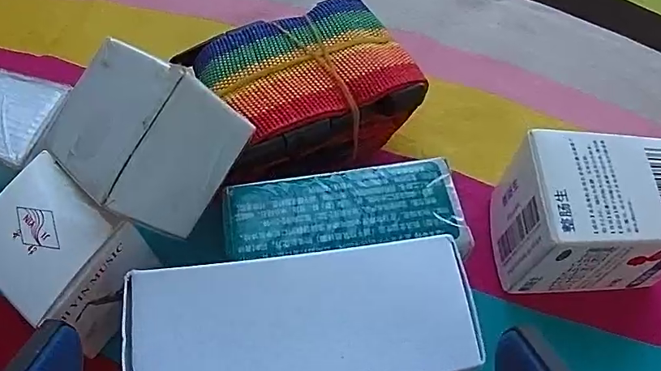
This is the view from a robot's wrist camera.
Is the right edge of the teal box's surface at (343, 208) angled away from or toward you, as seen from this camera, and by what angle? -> away by 6 degrees
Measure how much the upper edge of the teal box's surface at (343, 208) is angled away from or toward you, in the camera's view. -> away by 28 degrees
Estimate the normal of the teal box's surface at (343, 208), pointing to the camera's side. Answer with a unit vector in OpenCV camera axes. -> (0.07, -0.51, -0.85)
